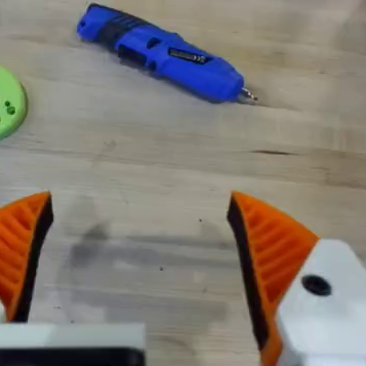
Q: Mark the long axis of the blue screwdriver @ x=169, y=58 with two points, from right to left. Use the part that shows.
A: x=255, y=102 and x=81, y=13
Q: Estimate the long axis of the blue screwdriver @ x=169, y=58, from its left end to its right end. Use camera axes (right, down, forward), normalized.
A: (0.88, 0.46, 0.12)
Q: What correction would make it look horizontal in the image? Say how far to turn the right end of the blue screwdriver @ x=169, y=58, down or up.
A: turn it up by 27 degrees
